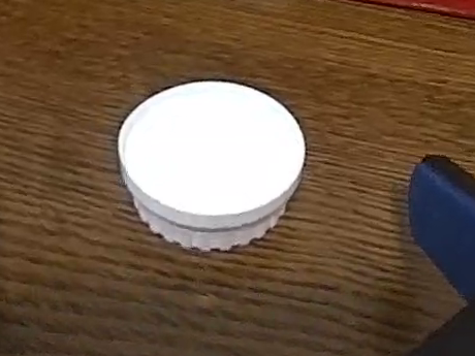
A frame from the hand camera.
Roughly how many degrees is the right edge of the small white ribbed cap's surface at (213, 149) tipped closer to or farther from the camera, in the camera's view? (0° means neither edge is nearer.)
1 degree farther from the camera
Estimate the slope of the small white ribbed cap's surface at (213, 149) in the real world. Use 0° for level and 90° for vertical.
2 degrees
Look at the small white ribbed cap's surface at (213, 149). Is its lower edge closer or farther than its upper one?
Closer
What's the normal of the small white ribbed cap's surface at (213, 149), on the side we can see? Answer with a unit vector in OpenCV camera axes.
(0.03, -0.63, -0.77)
